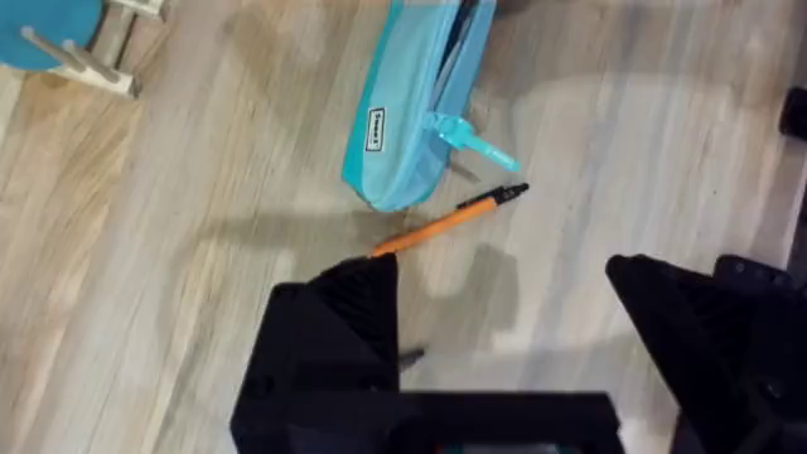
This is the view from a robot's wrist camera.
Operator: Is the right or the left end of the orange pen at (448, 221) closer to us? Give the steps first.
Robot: Ends: right (527, 183); left (371, 257)
Axis, left to right (right, down, forward): [0.90, -0.42, 0.13]
Result: Left
